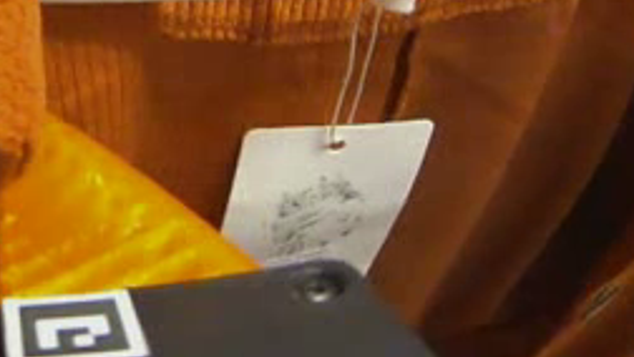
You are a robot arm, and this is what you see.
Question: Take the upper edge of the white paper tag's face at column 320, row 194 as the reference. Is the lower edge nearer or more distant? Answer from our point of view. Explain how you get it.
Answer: Normal (right, down, forward): (0.42, 0.49, -0.76)
Result: more distant

